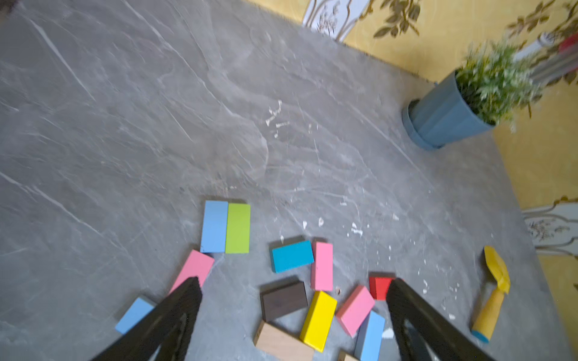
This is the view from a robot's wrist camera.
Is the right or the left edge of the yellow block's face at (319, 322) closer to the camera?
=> Left
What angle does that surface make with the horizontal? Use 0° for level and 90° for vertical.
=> 1°
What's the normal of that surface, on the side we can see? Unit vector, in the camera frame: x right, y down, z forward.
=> [0.34, -0.32, -0.88]
